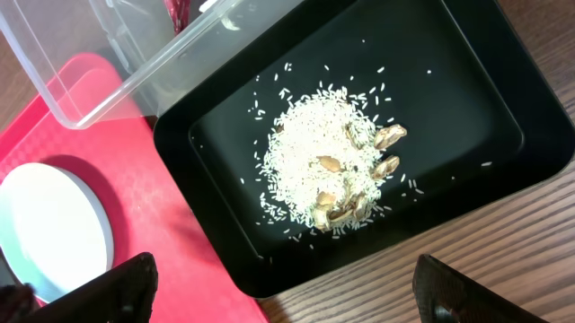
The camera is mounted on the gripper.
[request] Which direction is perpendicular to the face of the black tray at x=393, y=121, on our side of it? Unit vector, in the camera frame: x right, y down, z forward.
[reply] x=-0.27, y=0.14, z=-0.95
